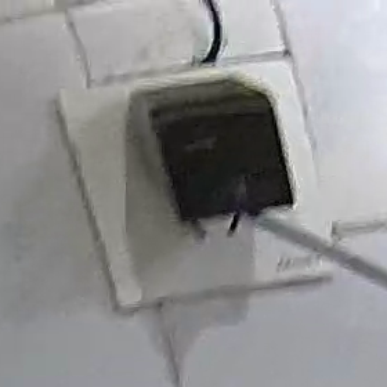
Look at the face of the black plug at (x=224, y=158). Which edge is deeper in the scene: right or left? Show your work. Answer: Normal (right, down, forward): (0.13, 0.06, -0.99)
Result: The right edge.
